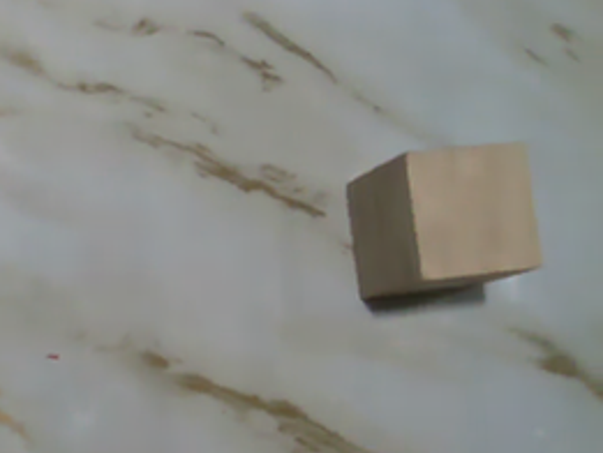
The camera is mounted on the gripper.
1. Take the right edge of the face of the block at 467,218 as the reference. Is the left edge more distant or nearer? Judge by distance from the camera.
nearer
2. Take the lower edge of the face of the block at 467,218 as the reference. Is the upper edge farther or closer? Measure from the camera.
farther
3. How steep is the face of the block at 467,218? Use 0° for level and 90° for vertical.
0 deg
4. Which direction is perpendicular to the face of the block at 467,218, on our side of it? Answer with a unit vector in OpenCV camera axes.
(0.43, -0.21, -0.88)
